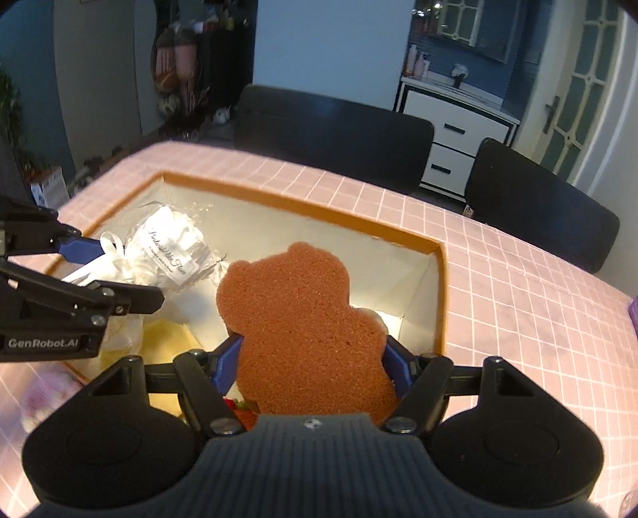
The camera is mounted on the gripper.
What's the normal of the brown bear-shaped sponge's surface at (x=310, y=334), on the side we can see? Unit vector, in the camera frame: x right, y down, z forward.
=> (-0.04, -0.69, -0.72)
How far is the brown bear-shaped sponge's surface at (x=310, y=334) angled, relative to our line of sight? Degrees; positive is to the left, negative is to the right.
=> 4
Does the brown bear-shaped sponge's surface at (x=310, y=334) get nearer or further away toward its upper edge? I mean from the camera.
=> Further away.
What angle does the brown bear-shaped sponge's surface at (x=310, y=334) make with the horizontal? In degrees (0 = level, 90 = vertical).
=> 9°.
